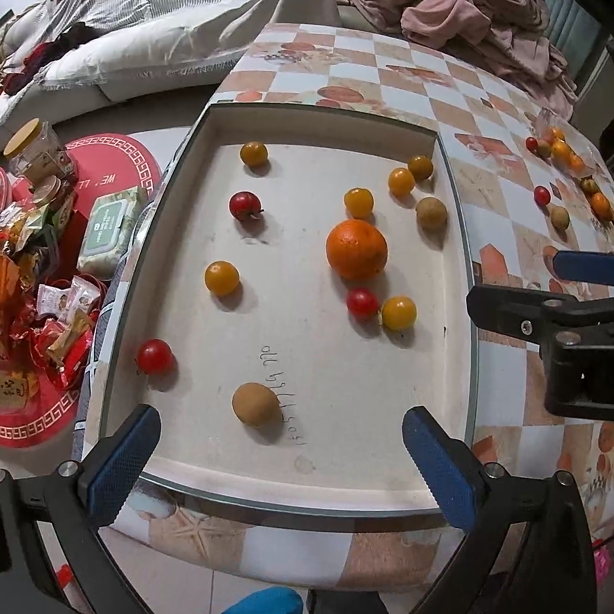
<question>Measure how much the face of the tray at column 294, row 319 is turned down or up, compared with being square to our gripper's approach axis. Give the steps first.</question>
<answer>Normal (right, down, forward): x=0.06, y=-0.32, z=-0.95
Fingers: x=-0.10, y=-0.21, z=0.97
Result: 31° up</answer>
